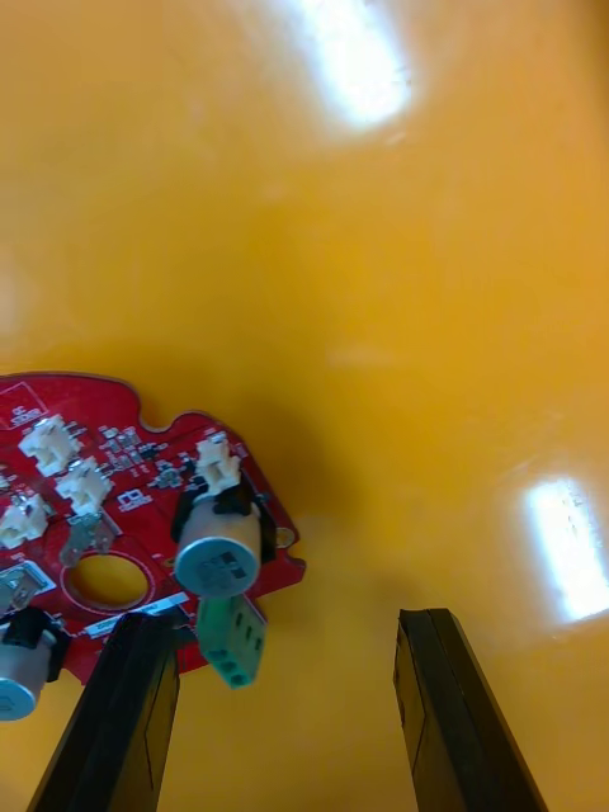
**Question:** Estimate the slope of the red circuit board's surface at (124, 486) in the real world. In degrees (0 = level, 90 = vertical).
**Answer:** 6°

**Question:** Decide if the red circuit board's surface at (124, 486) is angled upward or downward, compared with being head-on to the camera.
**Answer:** downward

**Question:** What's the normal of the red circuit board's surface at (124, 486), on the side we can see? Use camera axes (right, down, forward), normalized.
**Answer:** [0.07, 0.44, -0.90]

